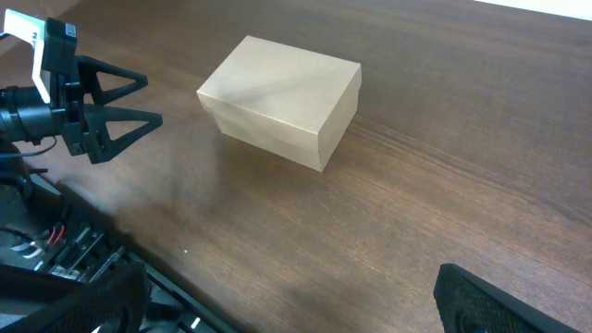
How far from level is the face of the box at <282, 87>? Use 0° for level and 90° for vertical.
0 degrees
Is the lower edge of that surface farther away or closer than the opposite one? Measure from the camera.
closer
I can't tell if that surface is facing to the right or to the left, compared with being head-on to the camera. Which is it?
left
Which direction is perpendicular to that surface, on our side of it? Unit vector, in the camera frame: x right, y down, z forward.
x=-0.13, y=-0.51, z=-0.85
